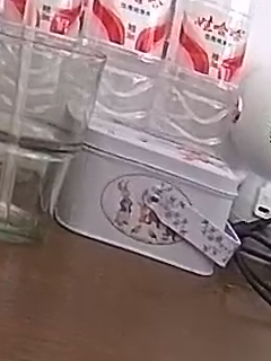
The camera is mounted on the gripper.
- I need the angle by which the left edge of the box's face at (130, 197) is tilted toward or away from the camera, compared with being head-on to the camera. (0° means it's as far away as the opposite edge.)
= 7 degrees toward
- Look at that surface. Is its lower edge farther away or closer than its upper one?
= Farther away
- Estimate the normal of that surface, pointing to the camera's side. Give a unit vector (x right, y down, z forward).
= (0.12, 0.21, -0.97)
